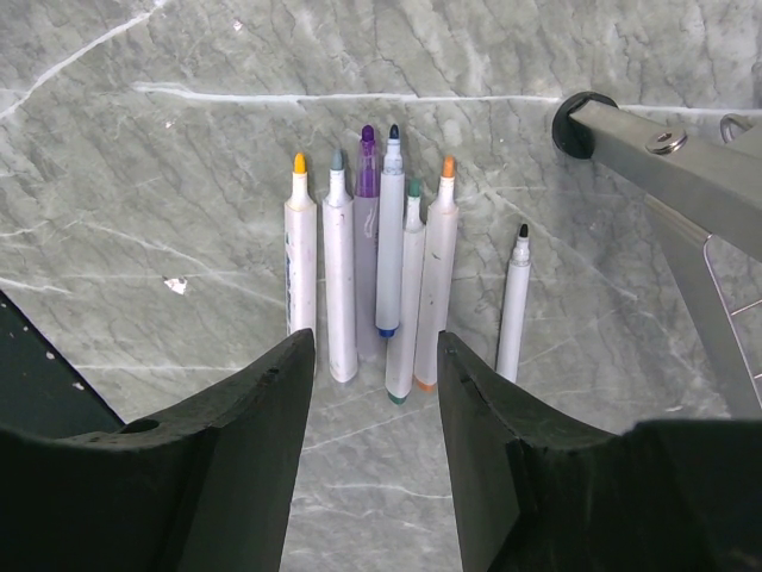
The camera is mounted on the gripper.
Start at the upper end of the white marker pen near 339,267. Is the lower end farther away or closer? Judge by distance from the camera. farther away
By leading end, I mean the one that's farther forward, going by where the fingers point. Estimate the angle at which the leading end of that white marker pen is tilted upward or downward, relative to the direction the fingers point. 69 deg up
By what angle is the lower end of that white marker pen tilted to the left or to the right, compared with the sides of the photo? 2 deg right
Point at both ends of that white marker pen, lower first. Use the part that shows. 344,382 and 335,150
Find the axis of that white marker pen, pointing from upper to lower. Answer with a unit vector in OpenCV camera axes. (-0.01, 0.87, 0.50)
